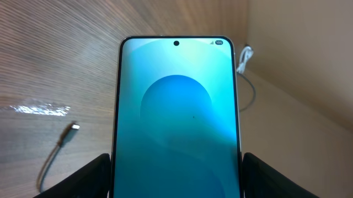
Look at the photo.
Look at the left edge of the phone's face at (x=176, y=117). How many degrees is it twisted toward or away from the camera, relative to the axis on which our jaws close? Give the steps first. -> Normal (right, down, forward): [0.02, -0.15, -0.99]
Line between the fingertips: [1.00, 0.01, 0.00]
Result: 1 degree toward the camera
